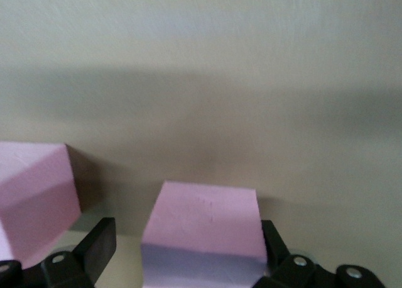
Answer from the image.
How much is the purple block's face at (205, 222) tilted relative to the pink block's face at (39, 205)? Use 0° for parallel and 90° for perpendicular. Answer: 84 deg
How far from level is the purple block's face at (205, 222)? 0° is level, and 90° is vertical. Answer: 84 deg
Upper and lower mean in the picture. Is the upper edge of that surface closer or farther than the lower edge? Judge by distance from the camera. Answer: farther
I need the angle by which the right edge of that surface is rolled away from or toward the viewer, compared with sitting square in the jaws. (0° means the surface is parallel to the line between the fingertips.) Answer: 5 deg away from the viewer
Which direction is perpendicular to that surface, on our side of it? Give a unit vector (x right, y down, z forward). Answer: x=0.06, y=-0.88, z=-0.47
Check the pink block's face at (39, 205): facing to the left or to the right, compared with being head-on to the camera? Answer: to the right
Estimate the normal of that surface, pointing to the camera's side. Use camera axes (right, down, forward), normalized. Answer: x=0.99, y=0.03, z=-0.15
